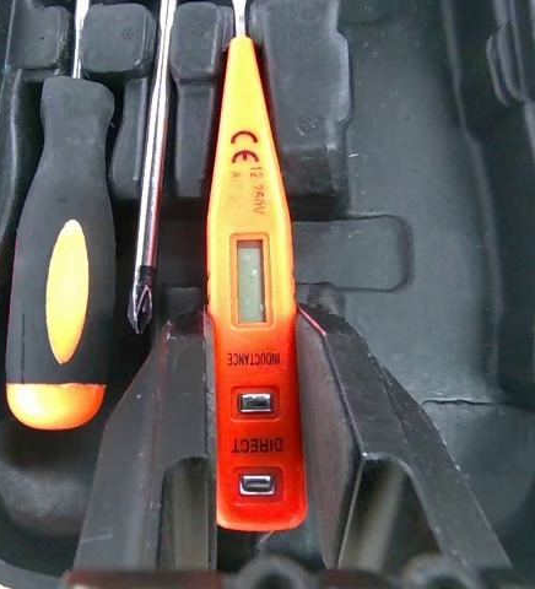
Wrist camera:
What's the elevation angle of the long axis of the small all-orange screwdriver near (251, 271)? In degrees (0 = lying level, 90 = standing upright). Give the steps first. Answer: Ends: upper (238, 0); lower (262, 530)
Axis, lower to upper (right, down, forward): [-0.05, -0.97, 0.24]
Up: [0.02, -0.20, -0.98]
Result: 2 degrees
